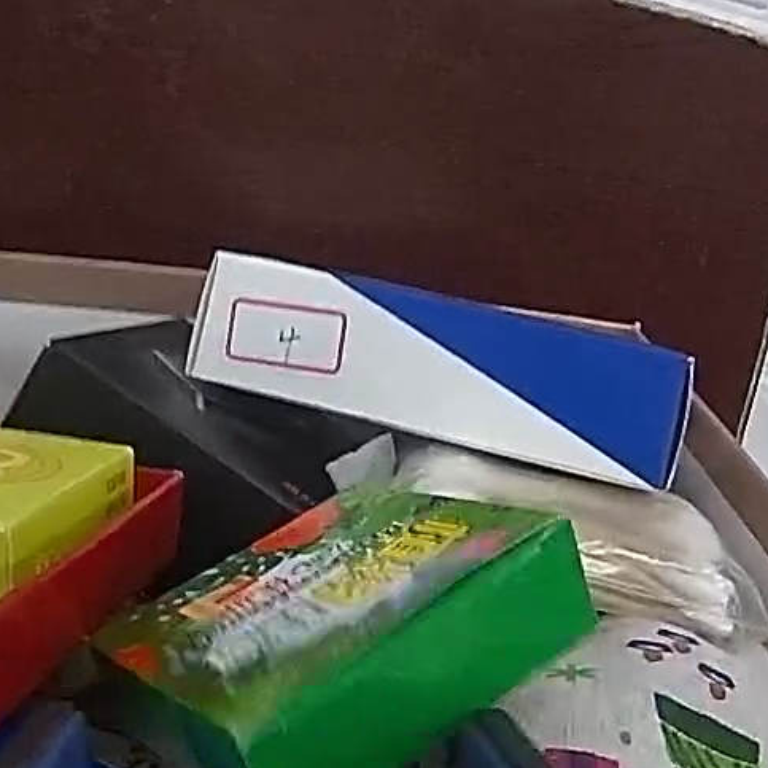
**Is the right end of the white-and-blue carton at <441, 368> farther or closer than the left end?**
Closer

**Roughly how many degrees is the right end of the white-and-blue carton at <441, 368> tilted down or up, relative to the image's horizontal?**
Down by 15 degrees

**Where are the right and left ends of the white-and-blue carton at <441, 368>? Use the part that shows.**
<684, 433> and <196, 307>

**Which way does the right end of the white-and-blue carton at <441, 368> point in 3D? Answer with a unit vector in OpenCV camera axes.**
[0.94, 0.25, -0.23]

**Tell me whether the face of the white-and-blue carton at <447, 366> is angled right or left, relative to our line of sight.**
Left

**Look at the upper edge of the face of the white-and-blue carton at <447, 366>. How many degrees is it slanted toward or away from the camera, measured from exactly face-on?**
Away by 8 degrees

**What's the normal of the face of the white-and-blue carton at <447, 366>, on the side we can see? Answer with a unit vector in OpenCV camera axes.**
[-0.21, -0.12, -0.97]

